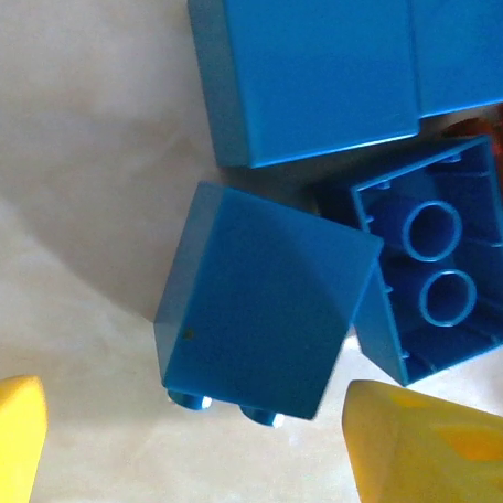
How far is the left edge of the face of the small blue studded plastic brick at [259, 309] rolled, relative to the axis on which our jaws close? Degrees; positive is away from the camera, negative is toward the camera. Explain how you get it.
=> Normal (right, down, forward): x=0.26, y=0.23, z=-0.94
Line between the fingertips: x=0.99, y=0.00, z=0.13
Result: -8
